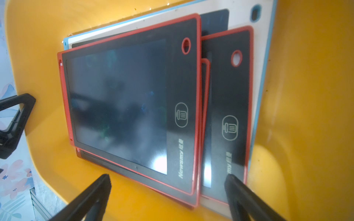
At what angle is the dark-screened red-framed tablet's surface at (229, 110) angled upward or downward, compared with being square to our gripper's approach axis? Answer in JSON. {"direction": "up", "degrees": 17}
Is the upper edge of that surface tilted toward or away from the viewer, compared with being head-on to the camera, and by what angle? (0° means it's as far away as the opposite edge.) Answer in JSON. {"direction": "toward", "degrees": 8}
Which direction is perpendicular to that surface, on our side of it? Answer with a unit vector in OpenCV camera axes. (-0.43, 0.14, -0.89)
